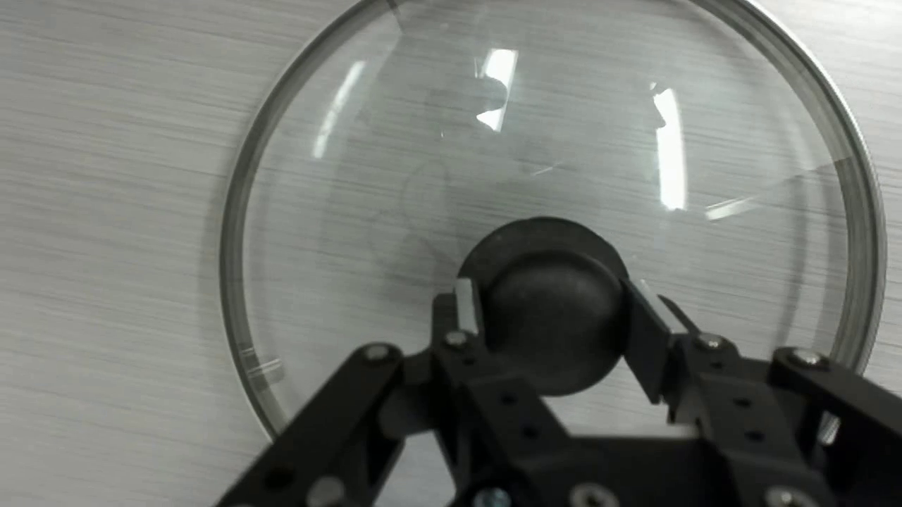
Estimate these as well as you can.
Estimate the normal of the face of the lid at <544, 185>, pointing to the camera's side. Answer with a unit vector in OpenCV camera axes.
(-0.09, 0.26, -0.96)
